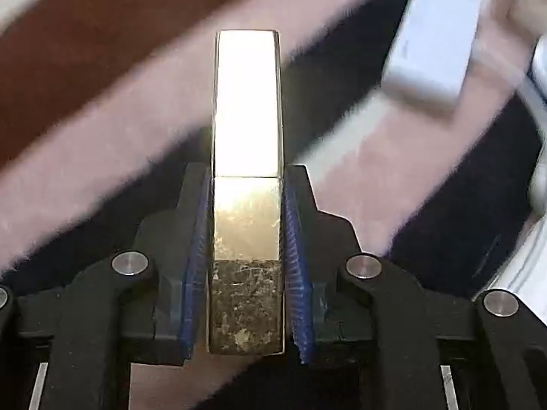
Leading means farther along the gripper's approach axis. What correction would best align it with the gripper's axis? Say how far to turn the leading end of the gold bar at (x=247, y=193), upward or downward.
turn it 47 degrees downward
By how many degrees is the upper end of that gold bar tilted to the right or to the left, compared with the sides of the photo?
1 degree to the left
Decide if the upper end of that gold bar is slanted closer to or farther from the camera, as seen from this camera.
farther from the camera
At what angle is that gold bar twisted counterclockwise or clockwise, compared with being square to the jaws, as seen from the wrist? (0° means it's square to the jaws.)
1 degree counterclockwise
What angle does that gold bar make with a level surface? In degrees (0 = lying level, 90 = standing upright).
6 degrees
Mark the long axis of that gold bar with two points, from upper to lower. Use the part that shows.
(x=244, y=30) and (x=249, y=354)
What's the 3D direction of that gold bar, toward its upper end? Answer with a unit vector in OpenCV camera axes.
[-0.03, -0.98, 0.18]
